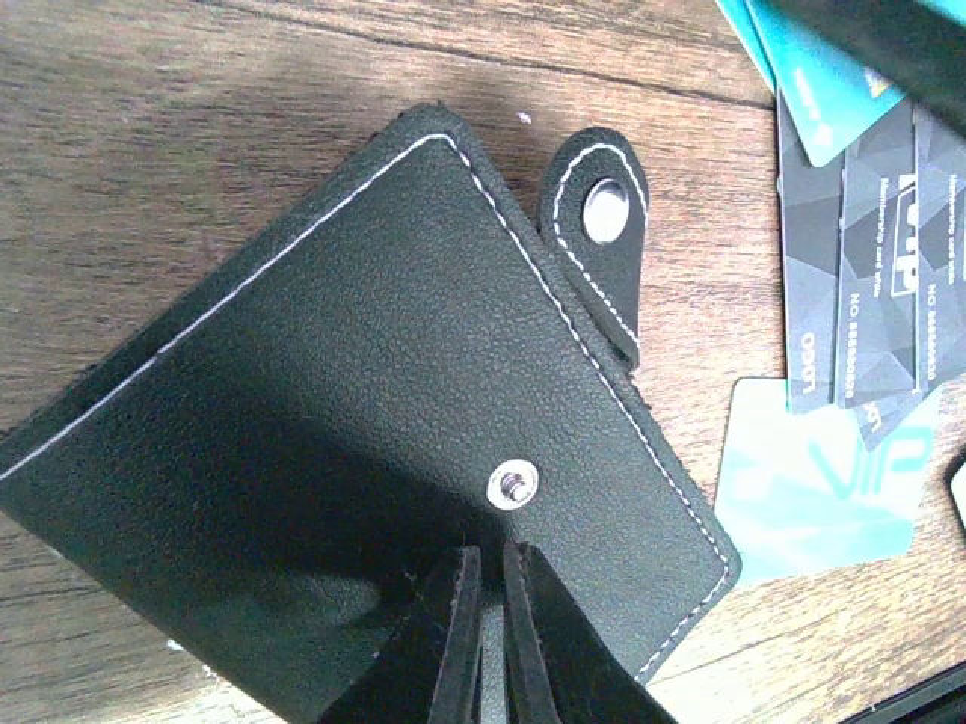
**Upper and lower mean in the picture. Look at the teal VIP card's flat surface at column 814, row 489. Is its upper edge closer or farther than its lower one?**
closer

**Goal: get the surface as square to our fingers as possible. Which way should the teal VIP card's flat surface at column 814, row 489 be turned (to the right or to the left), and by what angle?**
turn it 24° left

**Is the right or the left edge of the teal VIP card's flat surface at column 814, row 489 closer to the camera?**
left

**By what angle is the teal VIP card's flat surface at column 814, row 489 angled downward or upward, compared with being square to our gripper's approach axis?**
13° up

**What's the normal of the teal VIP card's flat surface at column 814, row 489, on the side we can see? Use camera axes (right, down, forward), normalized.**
(0.39, 0.18, -0.90)

